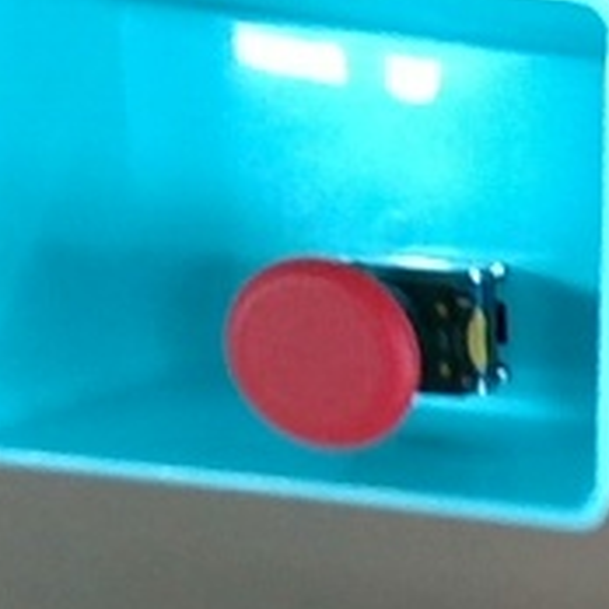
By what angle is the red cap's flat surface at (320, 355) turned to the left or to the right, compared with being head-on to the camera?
21 degrees to the left
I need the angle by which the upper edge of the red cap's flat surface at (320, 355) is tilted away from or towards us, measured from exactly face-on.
6 degrees towards us
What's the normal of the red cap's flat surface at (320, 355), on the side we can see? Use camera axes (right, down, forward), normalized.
(-0.36, 0.07, -0.93)
